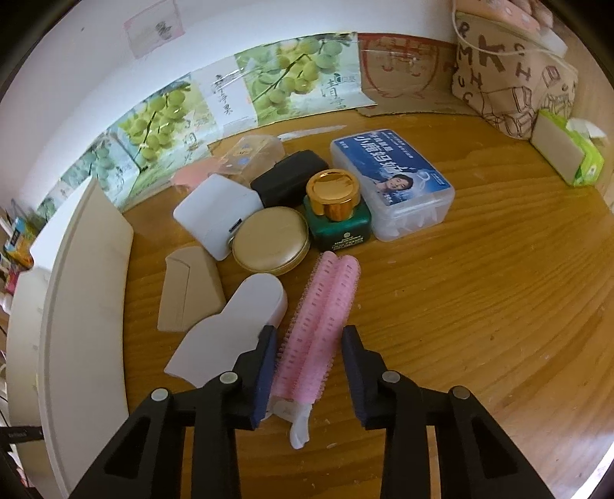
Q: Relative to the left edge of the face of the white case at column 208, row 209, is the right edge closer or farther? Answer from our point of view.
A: Closer
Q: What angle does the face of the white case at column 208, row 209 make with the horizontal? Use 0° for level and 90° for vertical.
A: 2°
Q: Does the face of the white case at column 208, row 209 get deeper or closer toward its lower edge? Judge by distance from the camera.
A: Closer
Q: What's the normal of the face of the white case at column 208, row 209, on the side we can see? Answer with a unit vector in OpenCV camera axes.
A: (-0.14, -0.50, -0.85)
